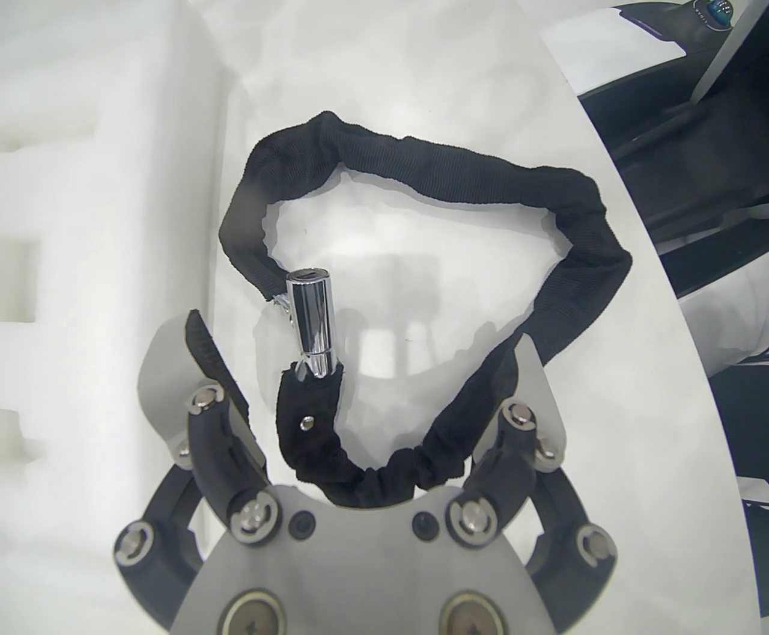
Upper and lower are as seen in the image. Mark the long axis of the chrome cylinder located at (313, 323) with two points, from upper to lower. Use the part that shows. (306, 268) and (319, 378)
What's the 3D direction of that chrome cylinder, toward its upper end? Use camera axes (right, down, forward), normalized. [-0.01, -0.92, -0.40]
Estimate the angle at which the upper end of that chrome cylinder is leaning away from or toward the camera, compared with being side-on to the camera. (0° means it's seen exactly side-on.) 24 degrees toward the camera
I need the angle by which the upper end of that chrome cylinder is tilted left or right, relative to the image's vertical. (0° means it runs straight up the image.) 7 degrees left
